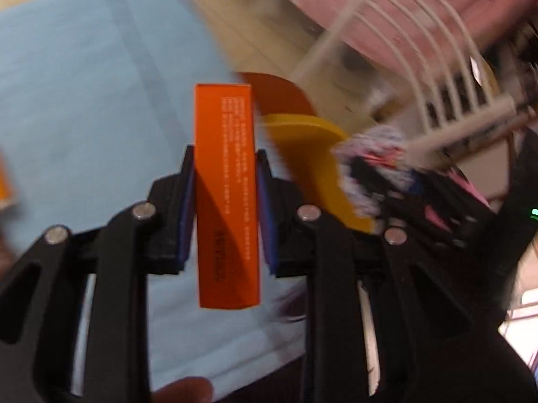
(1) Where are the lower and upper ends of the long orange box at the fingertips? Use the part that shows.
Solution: (228, 309) and (224, 84)
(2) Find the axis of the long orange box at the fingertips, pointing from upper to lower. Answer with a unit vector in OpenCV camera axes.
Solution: x=0.05, y=1.00, z=0.01
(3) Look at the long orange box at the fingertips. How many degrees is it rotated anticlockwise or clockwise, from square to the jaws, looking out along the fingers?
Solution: 1° anticlockwise
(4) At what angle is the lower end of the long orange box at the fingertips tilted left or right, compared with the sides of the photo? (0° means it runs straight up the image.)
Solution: 1° right
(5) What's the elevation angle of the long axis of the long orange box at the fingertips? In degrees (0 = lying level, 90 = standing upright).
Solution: 8°
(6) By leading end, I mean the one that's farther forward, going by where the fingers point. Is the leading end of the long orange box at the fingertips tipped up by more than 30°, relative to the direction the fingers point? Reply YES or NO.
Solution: YES
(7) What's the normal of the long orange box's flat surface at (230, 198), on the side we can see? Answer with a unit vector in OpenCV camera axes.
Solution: x=0.20, y=0.00, z=-0.98
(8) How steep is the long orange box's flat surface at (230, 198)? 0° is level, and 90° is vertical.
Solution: 16°
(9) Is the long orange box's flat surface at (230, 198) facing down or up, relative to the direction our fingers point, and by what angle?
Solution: 37° up
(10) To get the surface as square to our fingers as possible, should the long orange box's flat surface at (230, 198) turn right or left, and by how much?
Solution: Turn it 3° left
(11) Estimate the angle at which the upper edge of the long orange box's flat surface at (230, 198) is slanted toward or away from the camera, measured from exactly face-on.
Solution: 1° away
